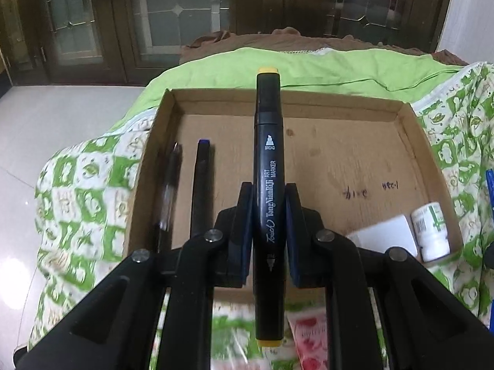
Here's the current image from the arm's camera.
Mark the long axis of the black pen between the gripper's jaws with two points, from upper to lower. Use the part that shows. (269, 68) and (269, 346)
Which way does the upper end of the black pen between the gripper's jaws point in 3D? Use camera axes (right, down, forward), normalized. [0.03, -0.98, 0.18]
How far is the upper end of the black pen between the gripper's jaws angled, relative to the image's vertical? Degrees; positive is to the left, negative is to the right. 0
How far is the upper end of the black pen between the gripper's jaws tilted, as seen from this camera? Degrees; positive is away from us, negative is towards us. 6
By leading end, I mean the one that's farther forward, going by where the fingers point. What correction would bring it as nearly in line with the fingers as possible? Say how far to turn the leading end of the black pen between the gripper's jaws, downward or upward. Turn it down by 50°.
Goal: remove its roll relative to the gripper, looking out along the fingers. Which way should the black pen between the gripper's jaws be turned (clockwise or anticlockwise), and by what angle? 0°.
